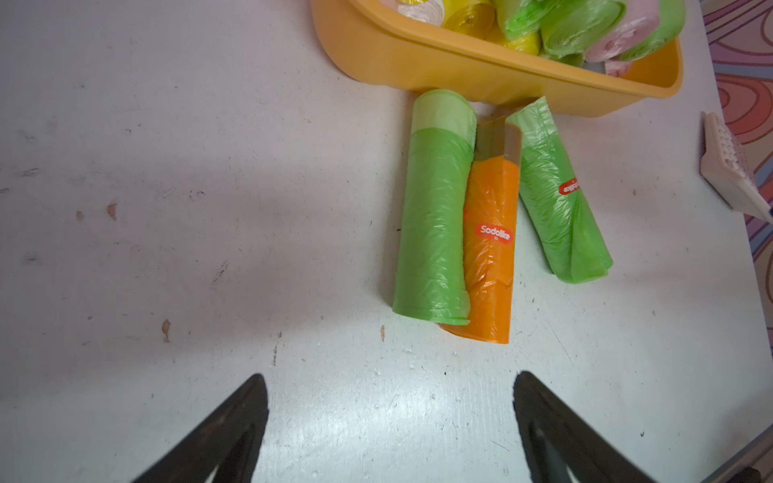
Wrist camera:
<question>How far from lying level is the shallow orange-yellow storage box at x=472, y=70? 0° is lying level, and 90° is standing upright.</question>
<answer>2 degrees</answer>
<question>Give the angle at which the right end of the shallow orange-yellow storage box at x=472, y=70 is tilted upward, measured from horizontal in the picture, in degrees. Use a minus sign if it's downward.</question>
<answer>-12</answer>
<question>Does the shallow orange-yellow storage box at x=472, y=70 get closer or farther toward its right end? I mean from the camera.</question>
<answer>Farther</answer>
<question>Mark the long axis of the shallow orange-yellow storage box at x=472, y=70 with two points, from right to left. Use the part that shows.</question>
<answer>x=665, y=111 and x=311, y=36</answer>
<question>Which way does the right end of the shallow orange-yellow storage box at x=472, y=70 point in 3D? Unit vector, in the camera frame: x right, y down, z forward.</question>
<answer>[0.93, -0.05, 0.35]</answer>
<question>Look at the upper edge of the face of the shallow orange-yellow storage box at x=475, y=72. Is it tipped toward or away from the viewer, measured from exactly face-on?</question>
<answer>Toward</answer>
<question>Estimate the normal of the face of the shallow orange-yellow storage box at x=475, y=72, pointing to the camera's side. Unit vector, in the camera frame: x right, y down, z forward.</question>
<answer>[0.01, 0.99, 0.13]</answer>
